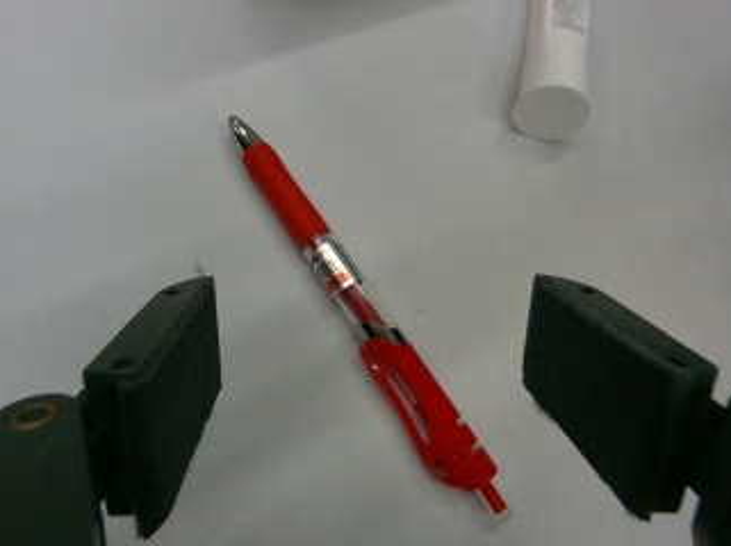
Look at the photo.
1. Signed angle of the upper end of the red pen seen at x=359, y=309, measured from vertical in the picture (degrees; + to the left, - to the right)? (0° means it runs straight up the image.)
33
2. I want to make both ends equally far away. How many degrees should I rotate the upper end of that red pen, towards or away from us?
turn it towards us by 12°
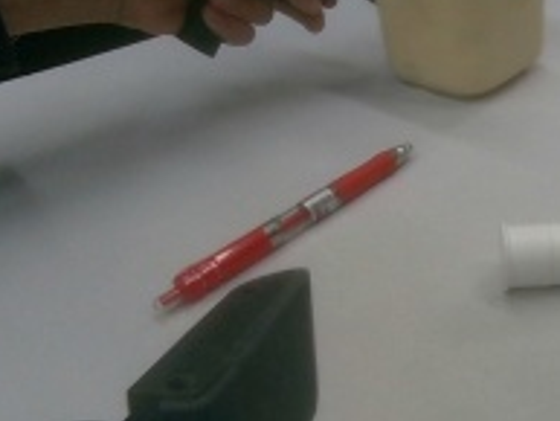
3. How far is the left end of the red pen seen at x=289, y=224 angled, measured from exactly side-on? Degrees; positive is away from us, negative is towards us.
-25
